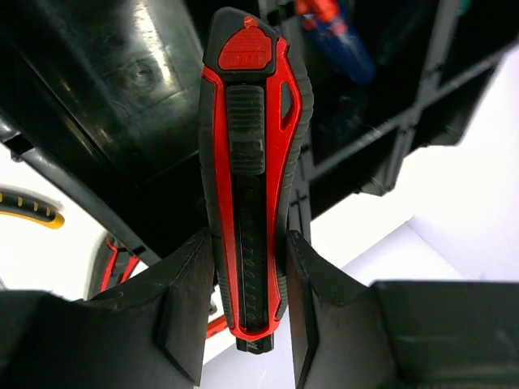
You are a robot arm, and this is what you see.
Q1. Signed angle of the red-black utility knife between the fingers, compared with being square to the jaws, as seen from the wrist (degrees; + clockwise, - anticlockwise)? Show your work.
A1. Ends: upper x=257, y=8; lower x=248, y=353
Axis, lower to upper (right, down, forward): (0.03, -0.90, -0.44)
Fingers: (0.00, -0.77, 0.64)
Result: 3

